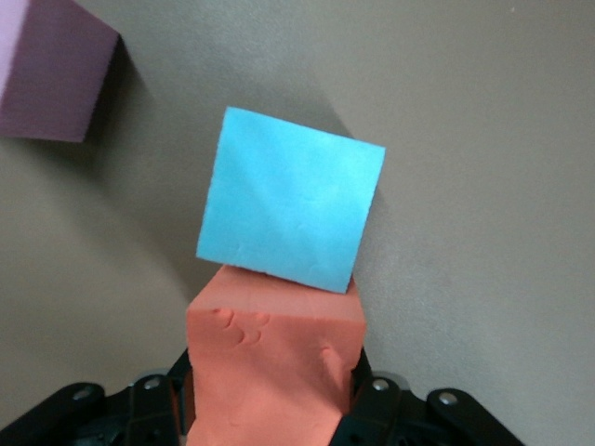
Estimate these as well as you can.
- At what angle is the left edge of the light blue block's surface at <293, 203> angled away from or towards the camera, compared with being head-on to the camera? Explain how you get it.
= Normal (right, down, forward): x=-0.05, y=0.16, z=-0.99
Result: away by 3 degrees
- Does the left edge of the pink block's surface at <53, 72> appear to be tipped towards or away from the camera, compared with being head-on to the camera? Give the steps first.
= Normal (right, down, forward): x=0.91, y=0.40, z=0.06
Result: towards
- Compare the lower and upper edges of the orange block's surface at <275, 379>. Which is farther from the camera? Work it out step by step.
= Normal (right, down, forward): x=-0.01, y=0.16, z=-0.99
Result: lower
